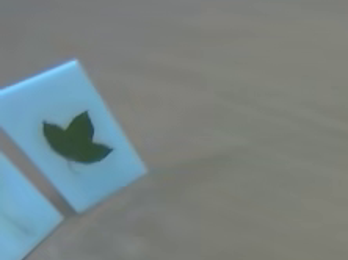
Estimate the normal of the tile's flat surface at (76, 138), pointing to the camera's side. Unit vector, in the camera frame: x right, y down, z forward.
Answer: [0.49, 0.34, -0.81]
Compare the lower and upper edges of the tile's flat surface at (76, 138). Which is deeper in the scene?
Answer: lower
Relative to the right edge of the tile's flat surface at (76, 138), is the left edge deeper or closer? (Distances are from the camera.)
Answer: closer
